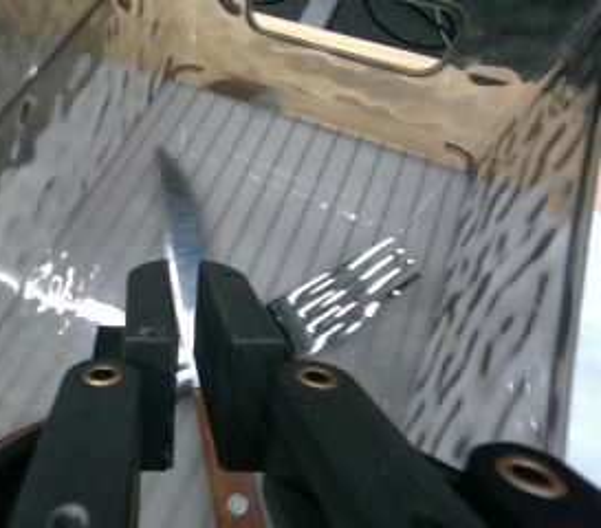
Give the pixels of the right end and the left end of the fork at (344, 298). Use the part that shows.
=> (411, 257) and (283, 336)
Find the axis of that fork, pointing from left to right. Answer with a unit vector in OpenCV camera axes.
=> (0.75, -0.46, 0.48)
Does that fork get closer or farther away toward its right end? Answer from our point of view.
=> Farther away.
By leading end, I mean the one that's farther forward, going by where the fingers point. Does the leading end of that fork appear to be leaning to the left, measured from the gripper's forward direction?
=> Nope.
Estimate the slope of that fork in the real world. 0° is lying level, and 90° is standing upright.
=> 1 degree.
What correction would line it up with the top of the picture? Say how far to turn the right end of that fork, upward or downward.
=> Turn it 32 degrees downward.
